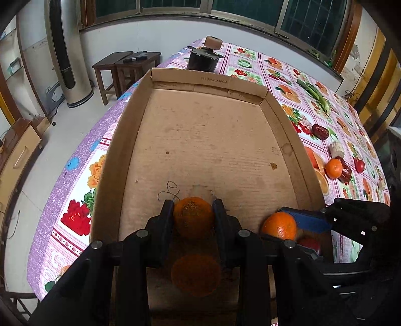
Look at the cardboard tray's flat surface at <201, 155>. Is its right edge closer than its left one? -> no
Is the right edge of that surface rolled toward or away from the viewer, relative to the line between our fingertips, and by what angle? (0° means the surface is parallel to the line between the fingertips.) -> away by 7 deg
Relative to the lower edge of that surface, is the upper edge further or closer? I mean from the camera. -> further
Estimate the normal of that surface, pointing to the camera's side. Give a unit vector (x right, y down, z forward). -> x=0.18, y=-0.54, z=-0.82
